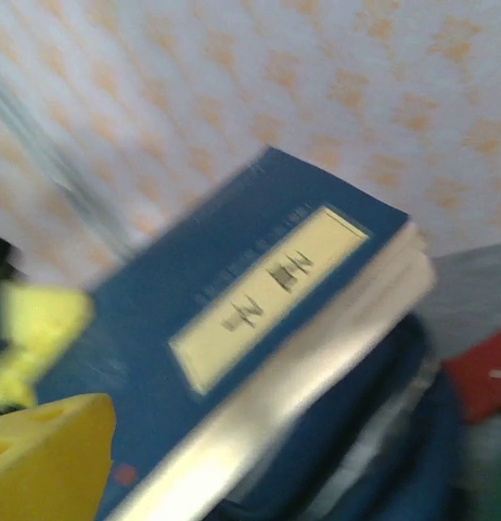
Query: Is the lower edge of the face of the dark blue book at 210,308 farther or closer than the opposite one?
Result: closer
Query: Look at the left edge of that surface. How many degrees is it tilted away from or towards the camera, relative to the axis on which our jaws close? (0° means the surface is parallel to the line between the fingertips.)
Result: away by 24 degrees
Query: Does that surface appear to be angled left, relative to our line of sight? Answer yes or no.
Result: yes
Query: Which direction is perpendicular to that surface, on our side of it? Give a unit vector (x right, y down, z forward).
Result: x=-0.51, y=-0.55, z=-0.66
